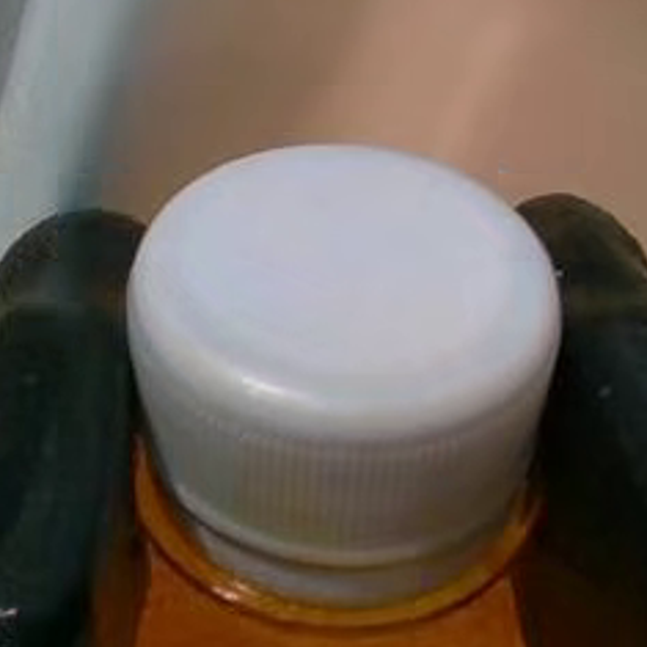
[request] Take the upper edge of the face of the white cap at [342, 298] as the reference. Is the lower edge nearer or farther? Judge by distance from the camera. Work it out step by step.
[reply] Normal (right, down, forward): [0.06, -0.67, -0.74]
Result: nearer
